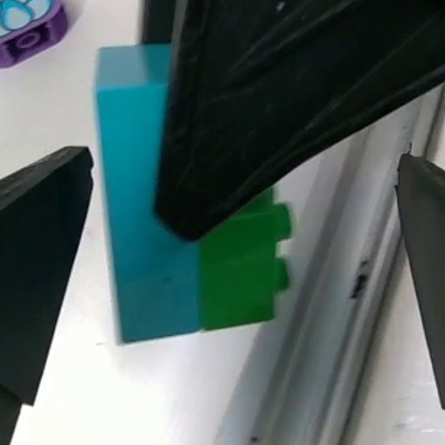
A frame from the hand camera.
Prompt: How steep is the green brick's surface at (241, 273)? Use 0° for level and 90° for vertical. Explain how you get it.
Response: Normal (right, down, forward): (0.15, 0.51, -0.85)
Up: (0.10, -0.19, -0.98)
Result: 42 degrees

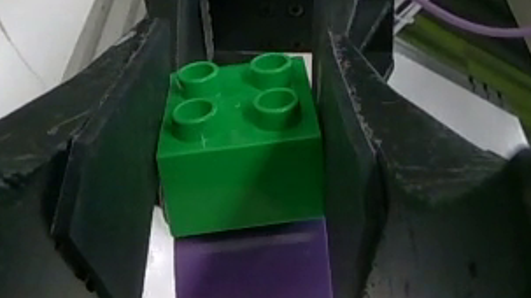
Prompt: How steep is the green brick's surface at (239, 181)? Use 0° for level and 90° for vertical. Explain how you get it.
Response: Normal (right, down, forward): (0.08, 0.57, -0.82)
Up: (0.54, -0.55, -0.64)
Result: 75 degrees

